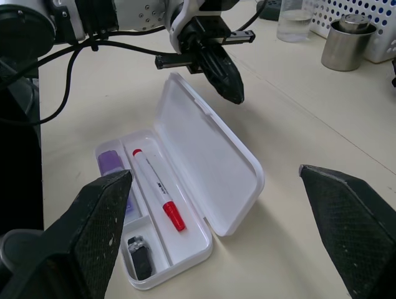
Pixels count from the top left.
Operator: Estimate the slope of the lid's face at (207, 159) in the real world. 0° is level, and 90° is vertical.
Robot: 70 deg
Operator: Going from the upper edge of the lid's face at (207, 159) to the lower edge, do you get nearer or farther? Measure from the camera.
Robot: farther
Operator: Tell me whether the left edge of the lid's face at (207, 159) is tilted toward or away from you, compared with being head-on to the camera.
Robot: away from me
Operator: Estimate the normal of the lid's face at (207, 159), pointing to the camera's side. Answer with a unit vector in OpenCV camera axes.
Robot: x=-0.85, y=0.10, z=-0.52
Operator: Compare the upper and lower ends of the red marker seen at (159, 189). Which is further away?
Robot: the upper end
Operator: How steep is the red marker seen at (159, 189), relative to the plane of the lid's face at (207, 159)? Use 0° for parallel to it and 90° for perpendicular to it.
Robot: 2 deg
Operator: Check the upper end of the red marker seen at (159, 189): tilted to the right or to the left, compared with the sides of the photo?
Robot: to the left
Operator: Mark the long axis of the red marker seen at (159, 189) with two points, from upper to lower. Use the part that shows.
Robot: (135, 149) and (183, 229)
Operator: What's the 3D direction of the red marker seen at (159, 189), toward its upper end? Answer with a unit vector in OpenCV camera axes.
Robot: x=-0.50, y=-0.57, z=0.65
